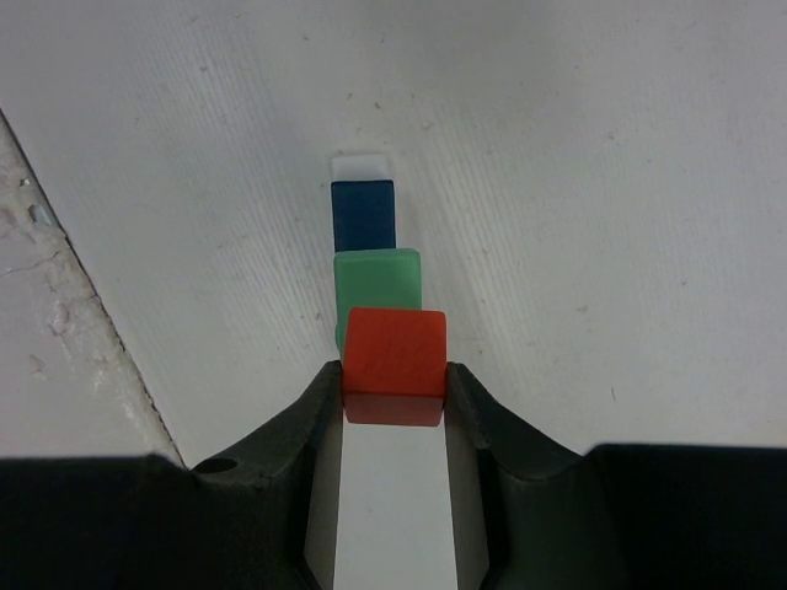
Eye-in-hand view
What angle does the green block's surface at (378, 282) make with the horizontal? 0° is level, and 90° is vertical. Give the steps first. Normal (right, down, forward): (0.08, 0.24, -0.97)
Up: (0.04, 0.21, -0.98)
Result: 3°
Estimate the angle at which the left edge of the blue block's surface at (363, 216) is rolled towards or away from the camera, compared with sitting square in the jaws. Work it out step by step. Normal (right, down, forward): (0.03, 0.21, -0.98)
Line between the fingertips: (1.00, 0.00, -0.02)
Result: towards the camera by 3°
